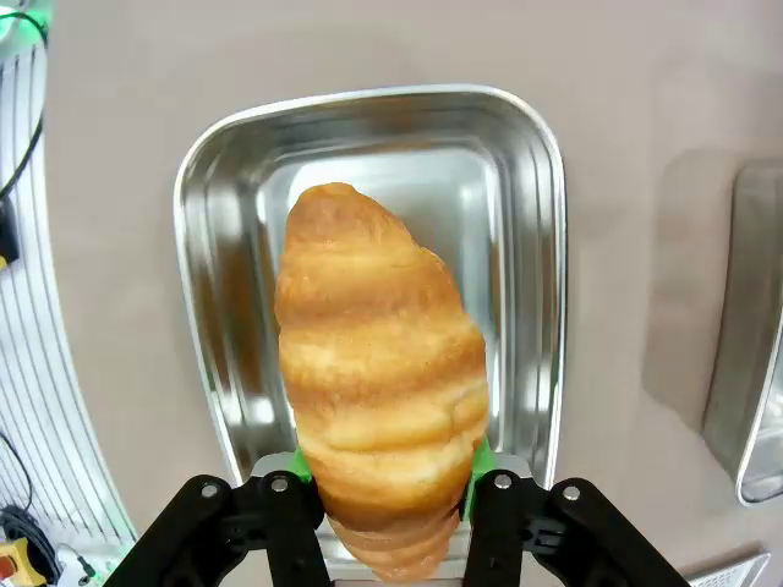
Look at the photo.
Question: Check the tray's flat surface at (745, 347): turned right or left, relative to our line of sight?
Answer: left

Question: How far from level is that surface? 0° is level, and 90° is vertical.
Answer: 82 degrees

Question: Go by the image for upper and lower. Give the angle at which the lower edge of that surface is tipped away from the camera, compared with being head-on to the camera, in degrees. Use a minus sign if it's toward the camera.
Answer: 3

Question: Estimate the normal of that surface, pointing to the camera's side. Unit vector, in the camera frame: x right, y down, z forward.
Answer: x=-0.98, y=0.01, z=0.21

